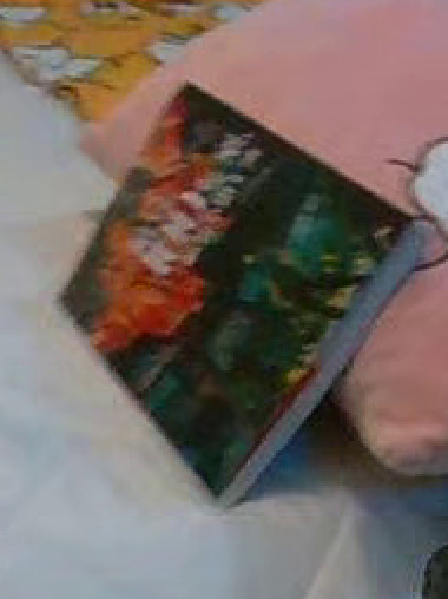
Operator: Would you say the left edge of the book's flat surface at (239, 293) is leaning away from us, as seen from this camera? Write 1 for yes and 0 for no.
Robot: 1
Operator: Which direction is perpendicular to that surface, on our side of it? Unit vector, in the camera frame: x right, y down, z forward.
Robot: x=-0.72, y=-0.32, z=-0.62
